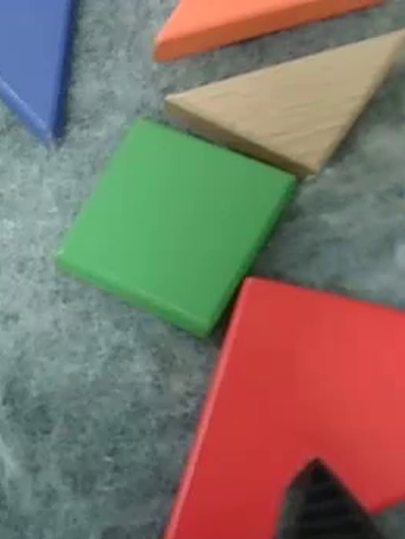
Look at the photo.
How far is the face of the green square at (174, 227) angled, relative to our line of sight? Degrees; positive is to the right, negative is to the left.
1

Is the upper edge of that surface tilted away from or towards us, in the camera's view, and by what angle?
22 degrees away from us

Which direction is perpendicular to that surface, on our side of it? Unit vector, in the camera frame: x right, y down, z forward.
(0.06, -0.32, -0.95)

